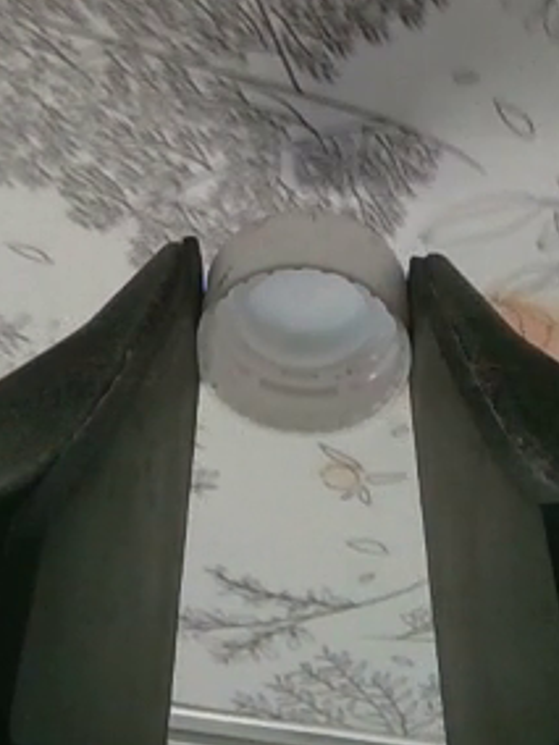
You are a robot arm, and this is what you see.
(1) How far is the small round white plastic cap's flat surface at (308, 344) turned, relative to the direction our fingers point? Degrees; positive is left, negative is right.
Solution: -1
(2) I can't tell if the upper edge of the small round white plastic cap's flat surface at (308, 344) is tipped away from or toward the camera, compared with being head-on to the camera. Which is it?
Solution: Toward.
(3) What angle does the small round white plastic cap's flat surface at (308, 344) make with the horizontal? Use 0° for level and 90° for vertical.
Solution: 15°.
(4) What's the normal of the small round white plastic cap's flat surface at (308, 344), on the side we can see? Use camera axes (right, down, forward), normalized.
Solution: x=-0.02, y=0.51, z=-0.86
